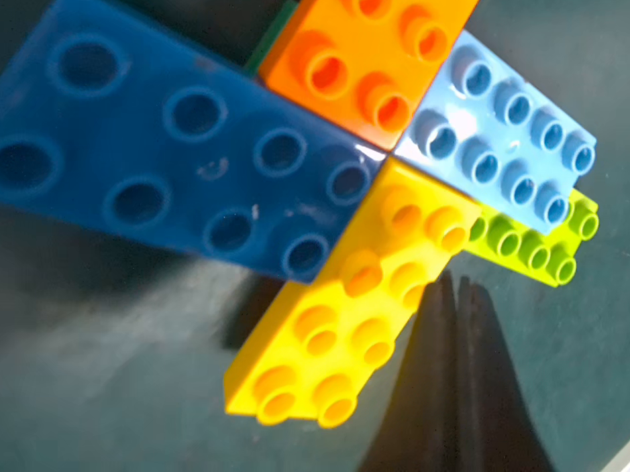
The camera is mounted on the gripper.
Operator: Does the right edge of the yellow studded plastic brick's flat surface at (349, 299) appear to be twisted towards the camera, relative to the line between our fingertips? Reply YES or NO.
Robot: NO
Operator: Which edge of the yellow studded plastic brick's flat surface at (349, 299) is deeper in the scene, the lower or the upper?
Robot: the lower edge
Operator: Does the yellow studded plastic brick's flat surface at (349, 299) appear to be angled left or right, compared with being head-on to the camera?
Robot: right
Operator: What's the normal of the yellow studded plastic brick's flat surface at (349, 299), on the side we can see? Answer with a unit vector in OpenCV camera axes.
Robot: x=0.19, y=0.55, z=-0.81
